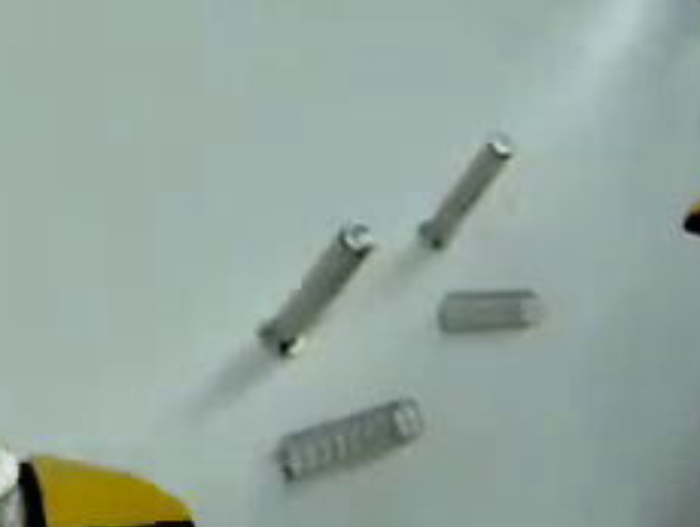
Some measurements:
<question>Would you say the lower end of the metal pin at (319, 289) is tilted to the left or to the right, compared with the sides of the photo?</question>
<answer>Left</answer>
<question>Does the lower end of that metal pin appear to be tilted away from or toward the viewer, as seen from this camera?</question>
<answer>Away</answer>
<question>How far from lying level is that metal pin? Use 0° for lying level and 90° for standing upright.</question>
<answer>89 degrees</answer>
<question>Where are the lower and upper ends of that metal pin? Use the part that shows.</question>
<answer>(270, 348) and (365, 227)</answer>
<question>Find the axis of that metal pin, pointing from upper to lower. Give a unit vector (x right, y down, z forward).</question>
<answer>[-0.47, 0.58, 0.67]</answer>
